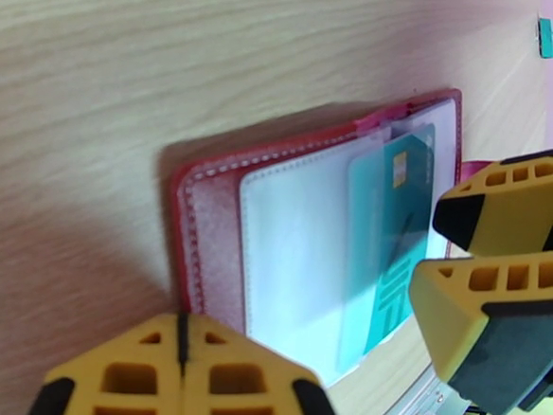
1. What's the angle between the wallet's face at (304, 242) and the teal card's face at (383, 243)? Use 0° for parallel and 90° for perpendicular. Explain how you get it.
Normal (right, down, forward): (0.61, 0.25, -0.76)
Other normal: (0.61, 0.25, -0.75)
Result: 1 degree
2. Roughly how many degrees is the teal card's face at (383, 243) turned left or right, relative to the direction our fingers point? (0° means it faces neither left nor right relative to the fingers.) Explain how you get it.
Normal (right, down, forward): (0.61, 0.25, -0.75)
Fingers: (-0.21, -0.61, 0.76)
Result: 25 degrees right
